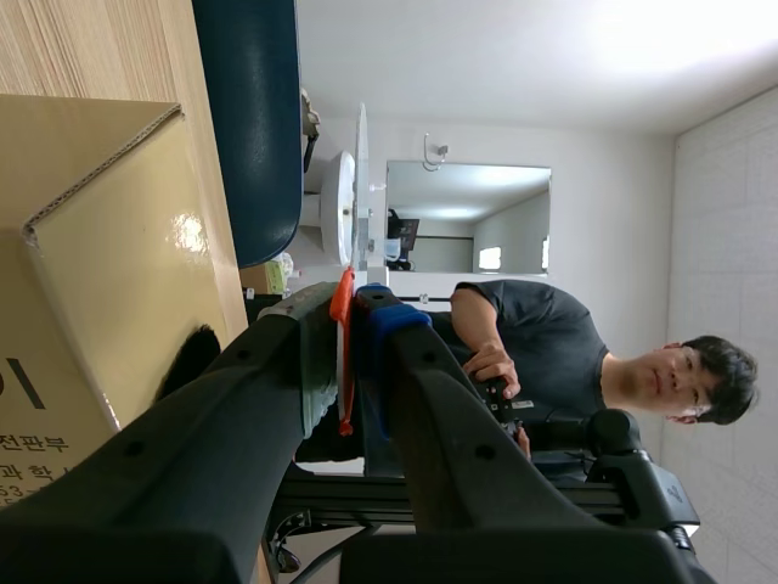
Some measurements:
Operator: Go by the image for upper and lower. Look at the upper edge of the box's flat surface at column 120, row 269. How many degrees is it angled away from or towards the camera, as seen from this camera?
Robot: 4° towards
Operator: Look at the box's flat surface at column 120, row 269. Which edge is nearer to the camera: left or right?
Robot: left
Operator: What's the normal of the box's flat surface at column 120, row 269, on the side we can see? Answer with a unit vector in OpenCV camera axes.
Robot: (1.00, 0.04, 0.01)
